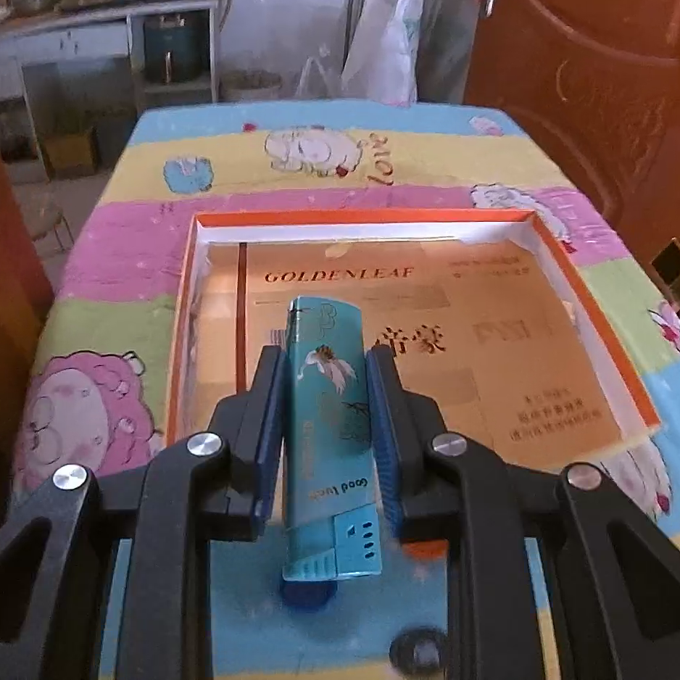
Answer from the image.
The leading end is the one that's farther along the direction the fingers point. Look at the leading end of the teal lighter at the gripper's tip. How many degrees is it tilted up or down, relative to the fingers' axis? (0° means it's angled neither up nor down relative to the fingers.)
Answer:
37 degrees up
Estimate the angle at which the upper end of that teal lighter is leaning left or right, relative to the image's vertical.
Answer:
2 degrees left
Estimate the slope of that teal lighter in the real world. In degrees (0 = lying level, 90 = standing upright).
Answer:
11 degrees
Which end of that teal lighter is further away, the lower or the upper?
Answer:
Upper
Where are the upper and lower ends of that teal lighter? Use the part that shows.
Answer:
(x=324, y=296) and (x=334, y=580)
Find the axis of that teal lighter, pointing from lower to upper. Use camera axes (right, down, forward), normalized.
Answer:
(-0.05, -0.90, 0.43)
